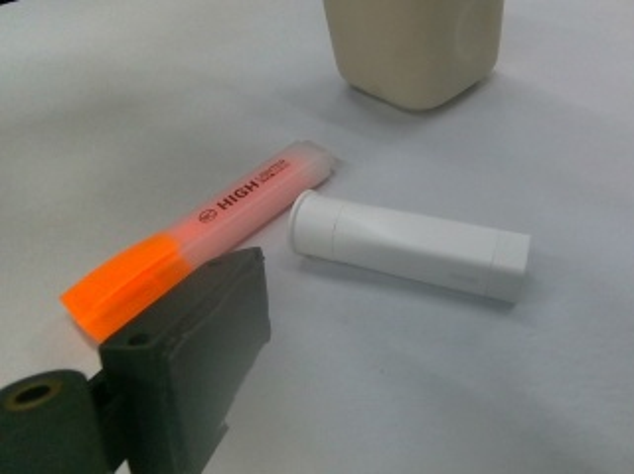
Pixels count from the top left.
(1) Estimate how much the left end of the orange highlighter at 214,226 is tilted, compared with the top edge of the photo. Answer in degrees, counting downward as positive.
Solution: 34
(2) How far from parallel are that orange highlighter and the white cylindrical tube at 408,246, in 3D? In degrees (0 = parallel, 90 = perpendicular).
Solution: 67°
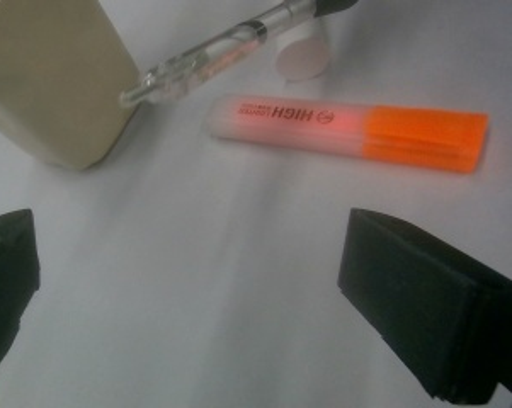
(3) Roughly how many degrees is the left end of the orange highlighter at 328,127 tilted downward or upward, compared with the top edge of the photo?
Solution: 6° upward
